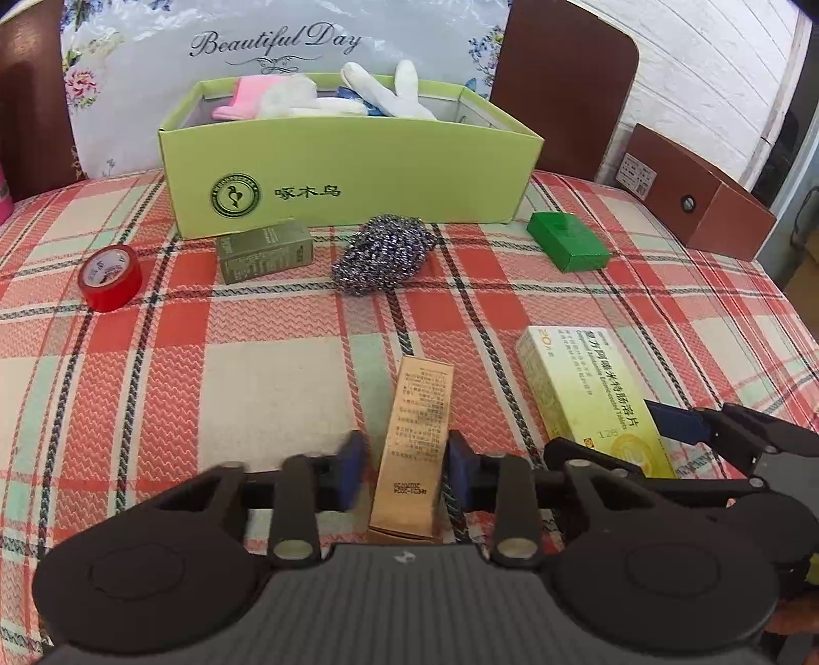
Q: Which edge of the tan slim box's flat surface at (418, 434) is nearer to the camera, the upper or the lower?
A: the lower edge
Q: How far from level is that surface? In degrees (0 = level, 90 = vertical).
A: 3°
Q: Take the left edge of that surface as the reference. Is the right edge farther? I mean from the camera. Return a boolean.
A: true
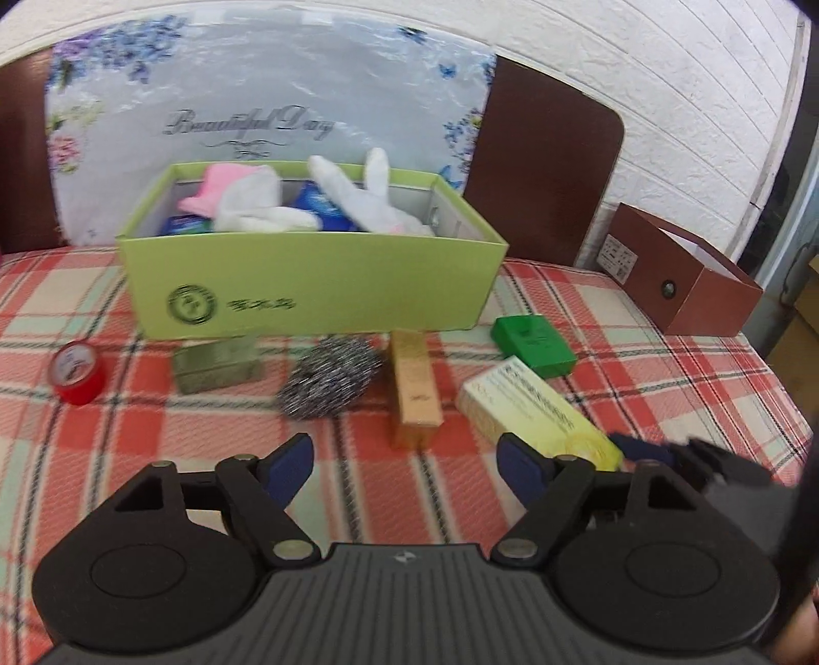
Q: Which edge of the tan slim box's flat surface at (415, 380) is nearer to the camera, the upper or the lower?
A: the lower edge
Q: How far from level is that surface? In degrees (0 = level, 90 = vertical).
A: 2°
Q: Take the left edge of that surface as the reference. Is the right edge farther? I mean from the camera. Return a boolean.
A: true
